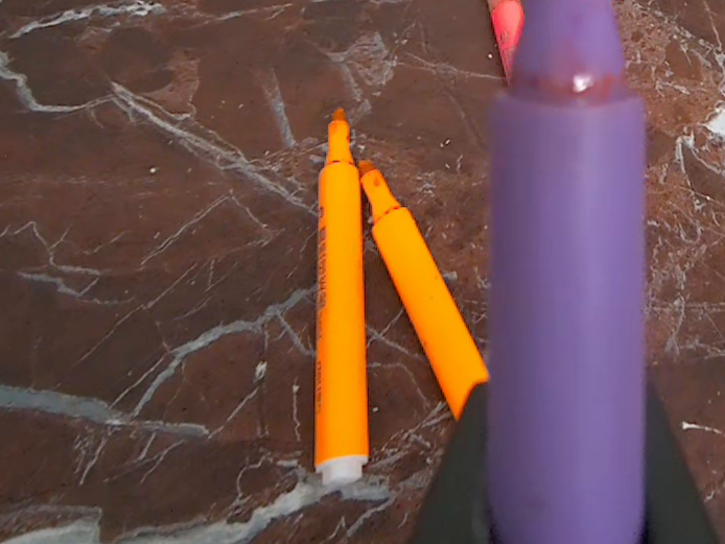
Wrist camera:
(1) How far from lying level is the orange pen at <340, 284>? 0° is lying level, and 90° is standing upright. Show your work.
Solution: Ends: lower <342, 484>; upper <338, 110>
Axis, upper to lower (right, down, forward): (0.07, 0.94, -0.35)
Up: (-0.05, -0.34, -0.94)
Result: 0°.
